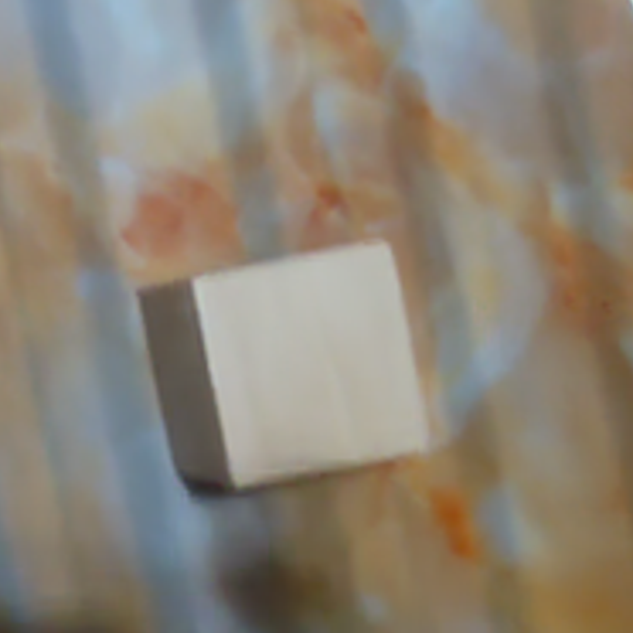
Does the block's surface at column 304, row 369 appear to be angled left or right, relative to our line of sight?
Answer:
Right
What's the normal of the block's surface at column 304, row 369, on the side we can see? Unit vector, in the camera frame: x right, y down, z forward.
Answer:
[0.37, -0.05, -0.93]
